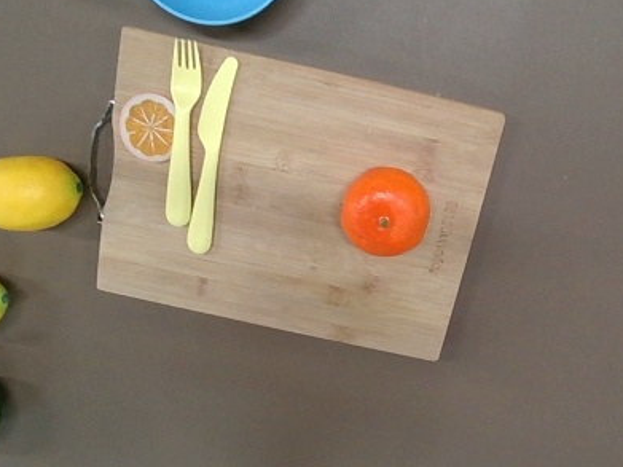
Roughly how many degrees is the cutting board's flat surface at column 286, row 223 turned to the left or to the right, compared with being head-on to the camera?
8° left
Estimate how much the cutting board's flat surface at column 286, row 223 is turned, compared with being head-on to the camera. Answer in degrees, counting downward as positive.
14
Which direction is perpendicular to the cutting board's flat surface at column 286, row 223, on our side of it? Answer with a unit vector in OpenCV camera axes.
x=-0.10, y=0.25, z=-0.96
